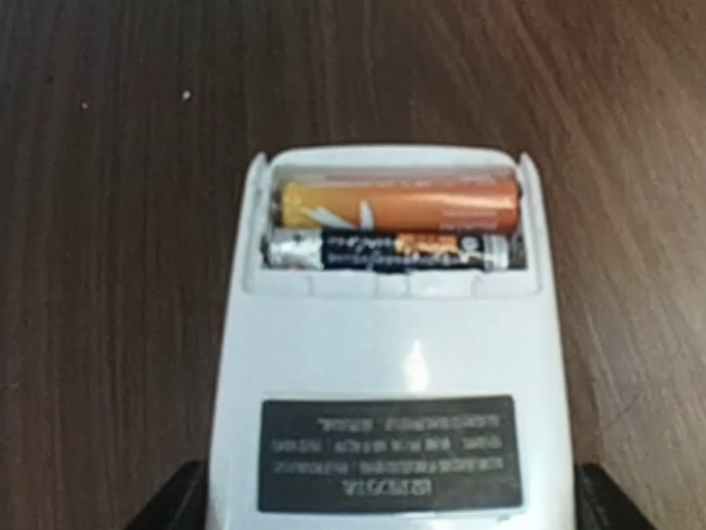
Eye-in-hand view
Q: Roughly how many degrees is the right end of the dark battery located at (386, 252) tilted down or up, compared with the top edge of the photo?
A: Down by 1 deg
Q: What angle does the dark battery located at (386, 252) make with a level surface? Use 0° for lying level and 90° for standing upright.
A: 14 deg
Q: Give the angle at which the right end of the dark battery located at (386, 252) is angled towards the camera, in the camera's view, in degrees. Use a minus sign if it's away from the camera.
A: 2
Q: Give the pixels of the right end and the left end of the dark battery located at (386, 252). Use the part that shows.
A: (509, 252) and (264, 249)
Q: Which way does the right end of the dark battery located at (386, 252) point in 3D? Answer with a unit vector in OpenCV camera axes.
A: x=1.00, y=0.01, z=-0.09
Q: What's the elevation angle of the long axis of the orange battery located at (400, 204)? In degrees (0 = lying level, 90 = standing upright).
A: 12 deg
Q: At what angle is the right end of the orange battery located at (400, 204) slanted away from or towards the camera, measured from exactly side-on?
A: Towards by 4 deg
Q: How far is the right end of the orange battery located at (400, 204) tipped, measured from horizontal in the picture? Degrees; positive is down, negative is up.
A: 2
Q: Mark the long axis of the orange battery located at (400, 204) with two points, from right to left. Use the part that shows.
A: (518, 207) and (282, 200)
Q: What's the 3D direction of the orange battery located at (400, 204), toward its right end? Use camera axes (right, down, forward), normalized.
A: x=0.99, y=0.04, z=-0.14
